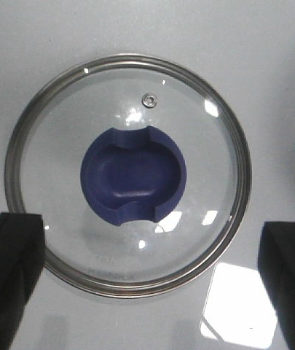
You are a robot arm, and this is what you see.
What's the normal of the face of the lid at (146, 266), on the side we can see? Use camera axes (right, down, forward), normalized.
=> x=0.06, y=0.02, z=-1.00
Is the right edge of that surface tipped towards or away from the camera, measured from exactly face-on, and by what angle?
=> away by 4 degrees
